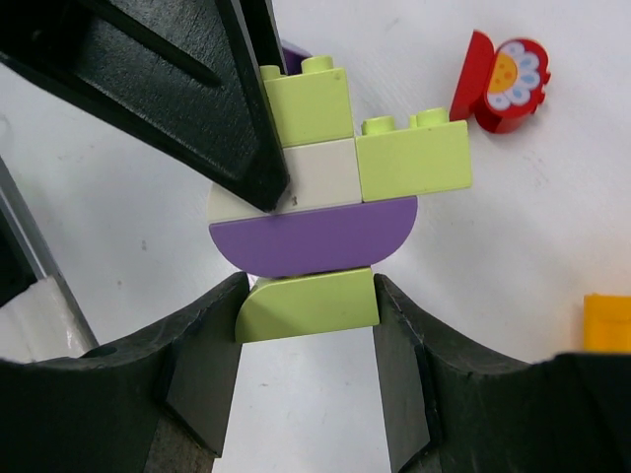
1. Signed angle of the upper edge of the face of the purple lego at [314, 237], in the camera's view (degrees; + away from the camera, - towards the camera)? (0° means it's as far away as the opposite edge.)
-17
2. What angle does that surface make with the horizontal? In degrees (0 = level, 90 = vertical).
26°
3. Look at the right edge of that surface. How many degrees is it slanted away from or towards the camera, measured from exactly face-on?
3° towards
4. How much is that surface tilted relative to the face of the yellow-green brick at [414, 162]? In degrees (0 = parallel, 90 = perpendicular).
6°
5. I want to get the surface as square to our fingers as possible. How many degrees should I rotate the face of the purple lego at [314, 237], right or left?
Turn it 1° right
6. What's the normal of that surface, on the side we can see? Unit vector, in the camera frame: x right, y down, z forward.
[-0.04, 0.29, -0.96]
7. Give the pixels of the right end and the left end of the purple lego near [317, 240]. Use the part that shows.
[420, 224] and [213, 257]
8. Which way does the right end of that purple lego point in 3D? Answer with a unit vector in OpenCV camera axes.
[0.98, -0.16, -0.10]
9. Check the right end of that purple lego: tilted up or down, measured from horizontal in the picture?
Up
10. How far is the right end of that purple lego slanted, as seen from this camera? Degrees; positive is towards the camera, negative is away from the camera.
6
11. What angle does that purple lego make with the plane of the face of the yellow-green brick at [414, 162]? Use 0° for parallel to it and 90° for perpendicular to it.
0°
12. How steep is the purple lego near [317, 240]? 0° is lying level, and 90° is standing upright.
5°
